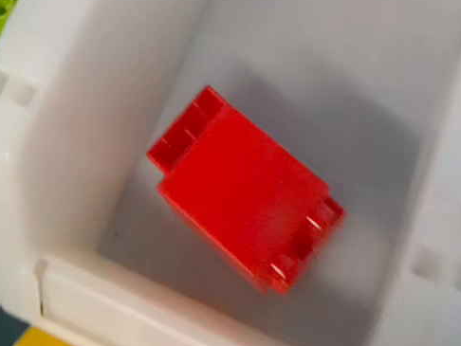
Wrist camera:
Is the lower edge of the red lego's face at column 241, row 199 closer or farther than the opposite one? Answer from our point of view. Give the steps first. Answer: Normal (right, down, forward): [-0.05, -0.28, -0.96]
Result: closer
